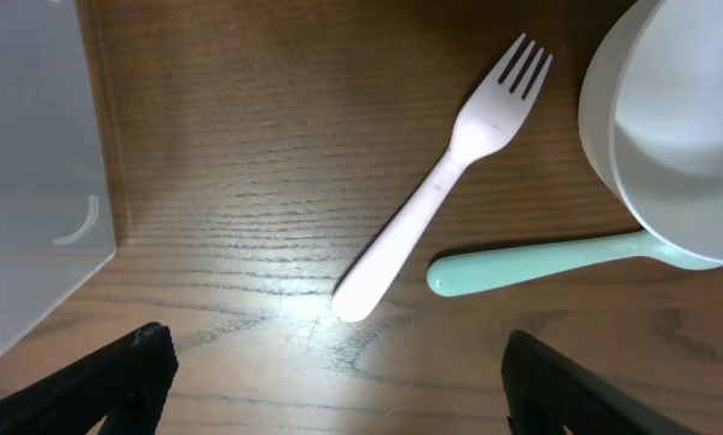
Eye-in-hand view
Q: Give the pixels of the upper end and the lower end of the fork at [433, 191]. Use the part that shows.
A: [540, 43] and [341, 319]
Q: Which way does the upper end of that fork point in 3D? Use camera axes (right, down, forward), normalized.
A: x=0.52, y=-0.79, z=-0.34
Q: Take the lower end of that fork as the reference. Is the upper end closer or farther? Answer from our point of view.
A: Closer
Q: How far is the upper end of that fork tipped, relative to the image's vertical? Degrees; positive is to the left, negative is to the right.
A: -36
